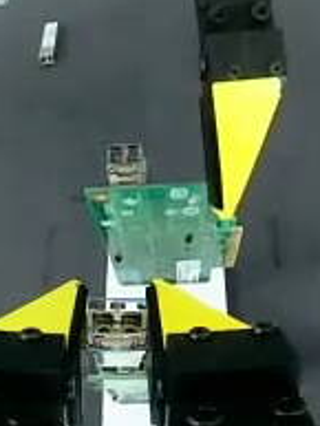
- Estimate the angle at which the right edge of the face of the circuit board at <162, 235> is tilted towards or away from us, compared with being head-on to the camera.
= 3° away
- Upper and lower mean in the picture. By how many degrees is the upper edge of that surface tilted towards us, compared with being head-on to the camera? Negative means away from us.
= 64
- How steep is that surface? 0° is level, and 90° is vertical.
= 88°
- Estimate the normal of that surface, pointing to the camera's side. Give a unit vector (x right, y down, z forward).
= (0.02, 0.88, -0.48)
